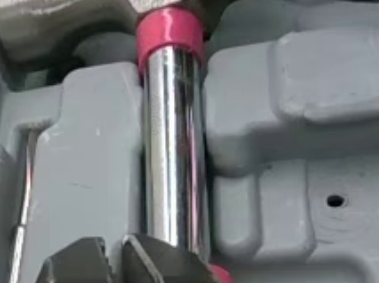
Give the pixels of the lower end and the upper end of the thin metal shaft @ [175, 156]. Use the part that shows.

[179, 262] and [171, 46]

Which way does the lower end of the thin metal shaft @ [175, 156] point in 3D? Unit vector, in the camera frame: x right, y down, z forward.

(0.05, 0.83, -0.55)

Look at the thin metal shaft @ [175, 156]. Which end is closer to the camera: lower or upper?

Lower

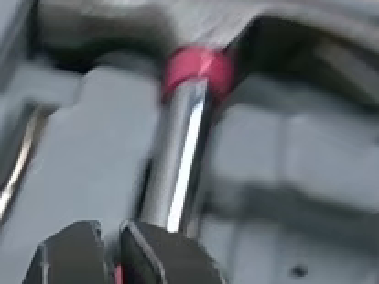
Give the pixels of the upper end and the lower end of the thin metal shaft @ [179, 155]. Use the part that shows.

[194, 77] and [164, 230]

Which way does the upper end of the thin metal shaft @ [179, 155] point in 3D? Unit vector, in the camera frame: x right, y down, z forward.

(0.13, -0.73, 0.67)

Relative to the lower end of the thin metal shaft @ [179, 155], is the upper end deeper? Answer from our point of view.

Yep

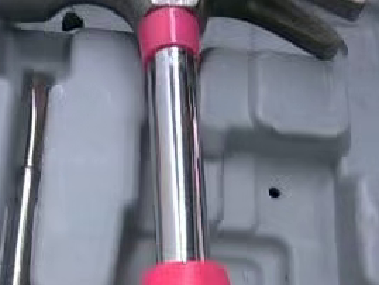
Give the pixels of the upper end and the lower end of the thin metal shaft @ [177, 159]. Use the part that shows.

[170, 47] and [182, 261]

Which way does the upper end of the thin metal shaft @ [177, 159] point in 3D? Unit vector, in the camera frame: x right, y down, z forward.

(-0.06, -0.94, 0.34)

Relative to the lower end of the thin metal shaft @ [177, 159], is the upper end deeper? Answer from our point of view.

Yep

